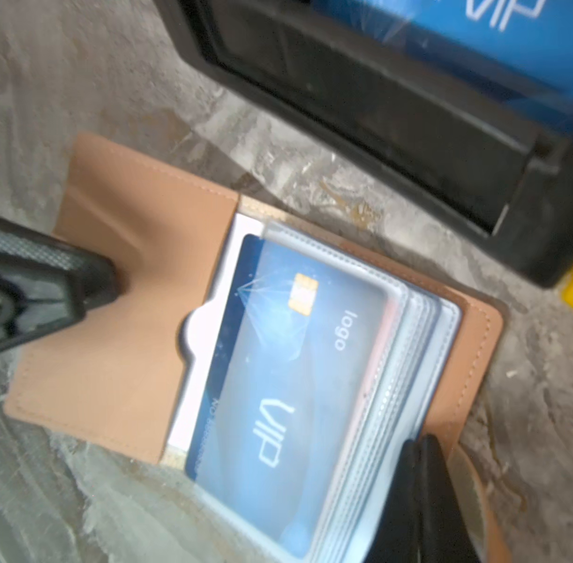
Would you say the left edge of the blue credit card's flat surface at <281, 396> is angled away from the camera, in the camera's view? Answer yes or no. yes
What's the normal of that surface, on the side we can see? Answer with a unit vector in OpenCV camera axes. (-0.60, 0.03, -0.80)
